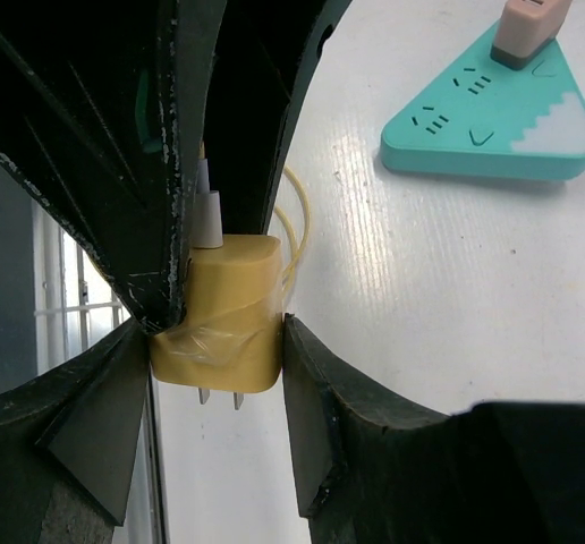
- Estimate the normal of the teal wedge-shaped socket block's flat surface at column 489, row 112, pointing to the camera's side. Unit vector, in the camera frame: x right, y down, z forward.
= [-0.18, -0.29, -0.94]
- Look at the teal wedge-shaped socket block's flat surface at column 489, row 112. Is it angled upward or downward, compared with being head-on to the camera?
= upward
